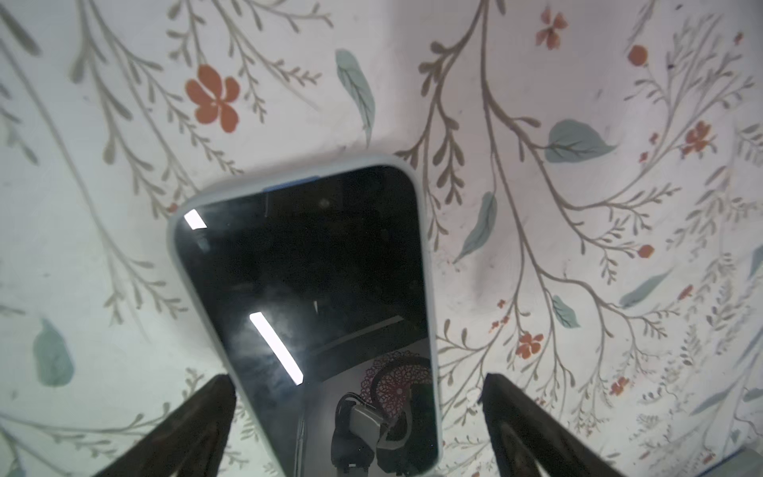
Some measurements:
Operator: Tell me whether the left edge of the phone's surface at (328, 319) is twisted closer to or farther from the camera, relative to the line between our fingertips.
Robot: Closer
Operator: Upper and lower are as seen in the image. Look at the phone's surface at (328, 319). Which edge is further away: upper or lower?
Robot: Lower
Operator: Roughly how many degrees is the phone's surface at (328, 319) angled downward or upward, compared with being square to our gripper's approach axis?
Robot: Up by 5°
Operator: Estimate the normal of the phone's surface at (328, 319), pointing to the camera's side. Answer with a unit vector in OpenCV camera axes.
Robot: x=0.29, y=0.36, z=-0.89
